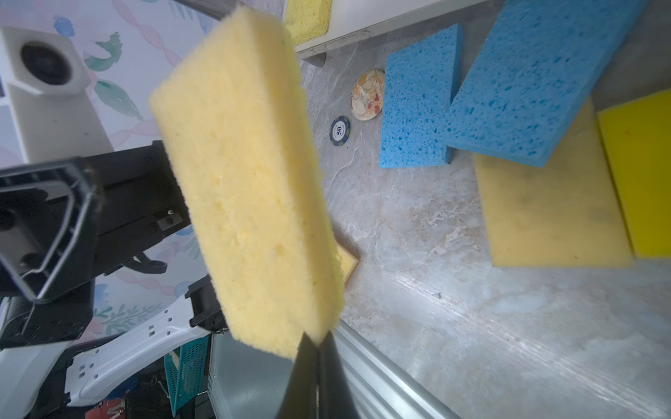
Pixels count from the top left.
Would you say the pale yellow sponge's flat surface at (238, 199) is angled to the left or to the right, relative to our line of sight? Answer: left
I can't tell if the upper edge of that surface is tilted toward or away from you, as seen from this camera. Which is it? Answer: toward
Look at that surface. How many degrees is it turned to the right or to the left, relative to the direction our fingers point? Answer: 34° left
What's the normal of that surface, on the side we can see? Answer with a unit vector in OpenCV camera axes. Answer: x=-0.49, y=0.29, z=-0.82
